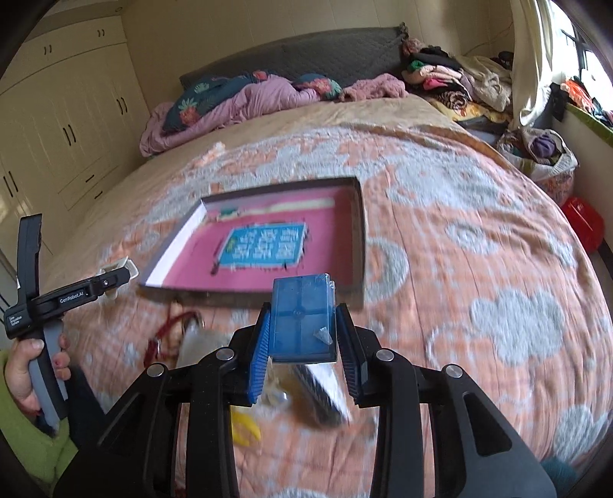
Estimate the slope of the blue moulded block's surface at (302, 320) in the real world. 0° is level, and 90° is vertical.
13 degrees
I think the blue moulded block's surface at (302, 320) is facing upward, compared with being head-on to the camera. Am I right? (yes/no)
yes
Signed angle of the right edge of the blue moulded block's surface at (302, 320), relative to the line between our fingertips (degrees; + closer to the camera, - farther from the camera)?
7
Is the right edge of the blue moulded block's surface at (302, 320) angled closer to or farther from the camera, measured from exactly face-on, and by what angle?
closer by 7 degrees
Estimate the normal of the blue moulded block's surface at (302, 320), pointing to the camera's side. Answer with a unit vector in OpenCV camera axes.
x=-0.11, y=-0.57, z=-0.82
